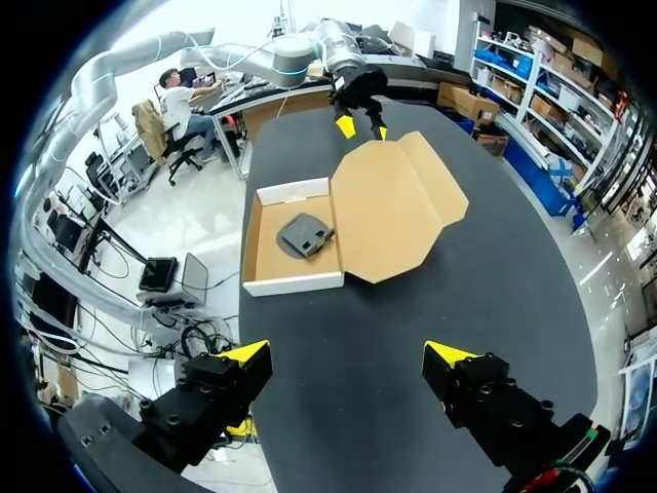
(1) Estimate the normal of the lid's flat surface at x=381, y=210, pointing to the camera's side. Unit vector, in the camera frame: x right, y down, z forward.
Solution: x=-0.60, y=-0.38, z=-0.70
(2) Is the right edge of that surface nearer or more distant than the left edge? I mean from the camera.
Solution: nearer
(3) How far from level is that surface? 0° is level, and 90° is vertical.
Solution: 32 degrees
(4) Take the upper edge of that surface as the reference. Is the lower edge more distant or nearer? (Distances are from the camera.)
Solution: nearer
